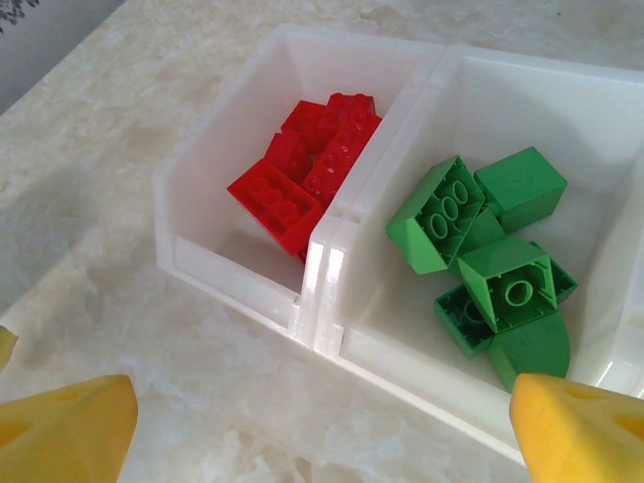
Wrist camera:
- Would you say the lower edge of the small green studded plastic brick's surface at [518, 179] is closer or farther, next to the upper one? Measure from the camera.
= Closer.
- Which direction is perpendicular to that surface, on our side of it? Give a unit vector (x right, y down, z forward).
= x=-0.21, y=-0.48, z=-0.85
